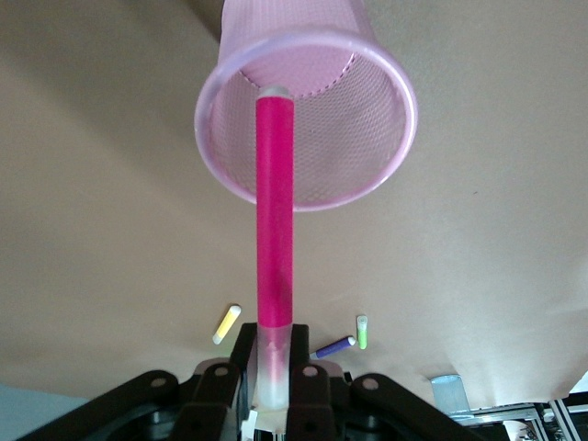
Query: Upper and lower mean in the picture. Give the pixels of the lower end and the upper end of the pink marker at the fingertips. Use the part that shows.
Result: <273, 408> and <275, 86>
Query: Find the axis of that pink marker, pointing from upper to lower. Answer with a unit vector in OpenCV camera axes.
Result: [-0.02, 0.98, 0.19]
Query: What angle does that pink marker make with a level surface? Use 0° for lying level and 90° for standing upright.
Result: 41 degrees
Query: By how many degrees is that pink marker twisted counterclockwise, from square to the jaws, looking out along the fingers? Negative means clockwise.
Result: -2
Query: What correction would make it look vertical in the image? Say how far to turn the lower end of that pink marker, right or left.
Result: 0 degrees
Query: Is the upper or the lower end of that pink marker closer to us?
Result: the upper end
